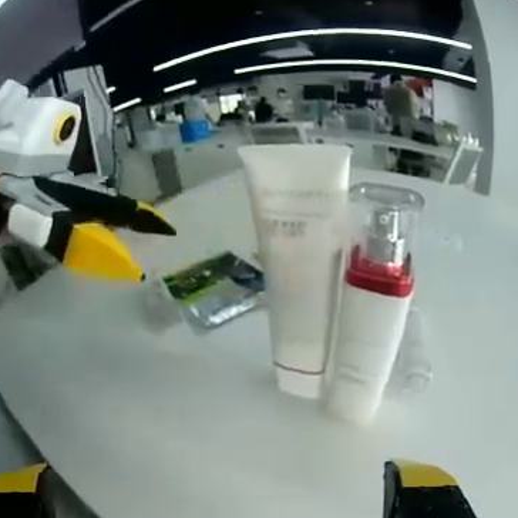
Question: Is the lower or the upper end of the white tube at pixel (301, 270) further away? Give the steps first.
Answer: Ends: upper (290, 143); lower (302, 398)
Axis, lower to upper (right, down, forward): [-0.11, -0.92, -0.38]
Result: lower

